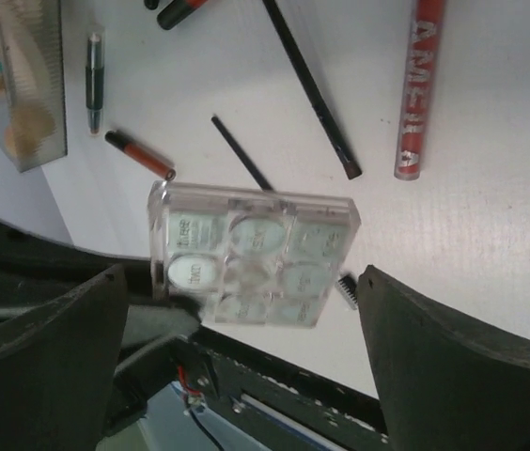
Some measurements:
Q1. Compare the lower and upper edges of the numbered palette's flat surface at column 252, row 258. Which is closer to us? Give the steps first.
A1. Normal (right, down, forward): [0.08, 0.57, -0.82]
Result: The upper edge.

